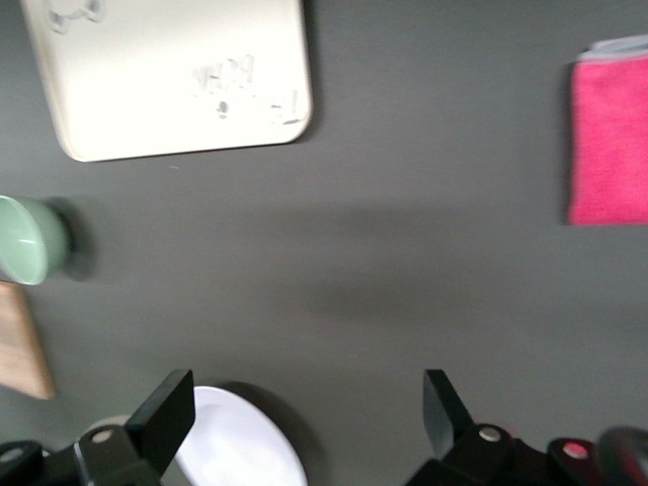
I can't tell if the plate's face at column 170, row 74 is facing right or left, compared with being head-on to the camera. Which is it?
left
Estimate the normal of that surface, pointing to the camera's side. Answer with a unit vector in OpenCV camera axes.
(-0.44, 0.26, -0.86)
